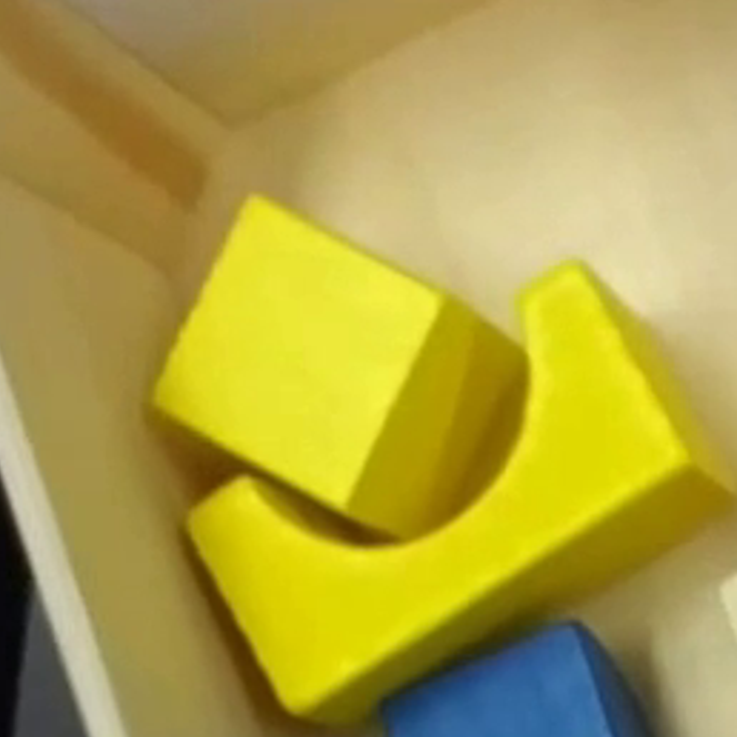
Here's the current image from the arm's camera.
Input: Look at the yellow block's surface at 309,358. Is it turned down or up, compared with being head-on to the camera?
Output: up
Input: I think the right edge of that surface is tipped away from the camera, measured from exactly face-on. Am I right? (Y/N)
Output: N
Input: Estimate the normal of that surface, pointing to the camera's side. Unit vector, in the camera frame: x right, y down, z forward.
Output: x=-0.40, y=-0.14, z=-0.91
